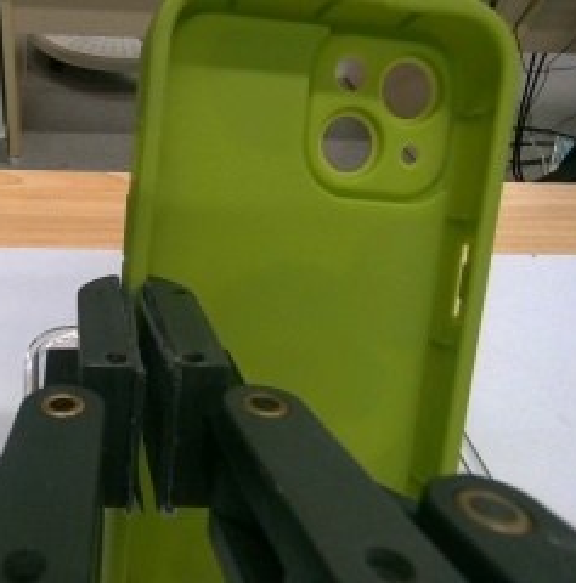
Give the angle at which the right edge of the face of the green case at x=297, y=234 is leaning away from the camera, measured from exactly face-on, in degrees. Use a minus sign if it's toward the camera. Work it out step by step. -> Normal (right, down, forward): [0.39, 0.03, -0.92]
Result: 24
